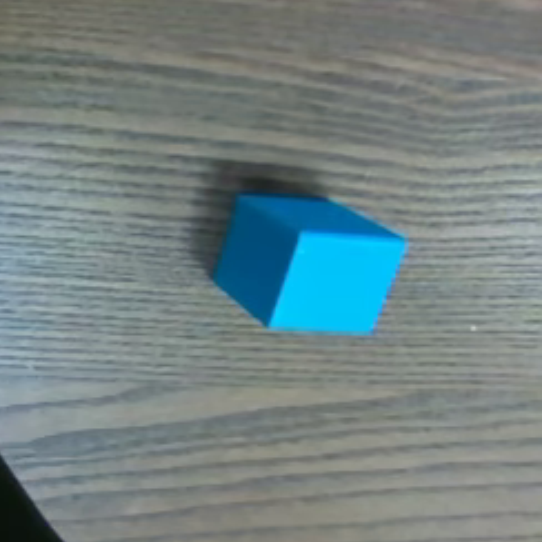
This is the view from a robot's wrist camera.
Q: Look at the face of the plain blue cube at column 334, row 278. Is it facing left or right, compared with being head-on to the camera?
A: Right.
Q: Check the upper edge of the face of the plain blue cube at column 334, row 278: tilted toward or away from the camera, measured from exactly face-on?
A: Toward.
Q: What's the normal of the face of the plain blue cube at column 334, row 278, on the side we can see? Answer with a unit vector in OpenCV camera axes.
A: [0.49, 0.42, -0.76]
